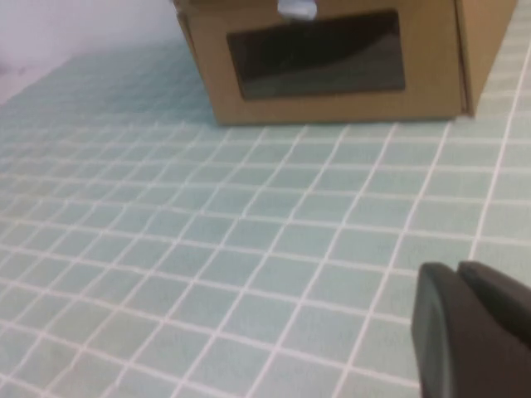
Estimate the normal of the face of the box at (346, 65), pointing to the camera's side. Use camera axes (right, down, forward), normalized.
(-0.48, 0.61, -0.63)

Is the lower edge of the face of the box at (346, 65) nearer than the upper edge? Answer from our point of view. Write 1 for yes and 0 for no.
0

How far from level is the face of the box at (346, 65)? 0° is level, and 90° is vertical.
89°

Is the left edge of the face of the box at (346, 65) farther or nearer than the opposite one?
Farther

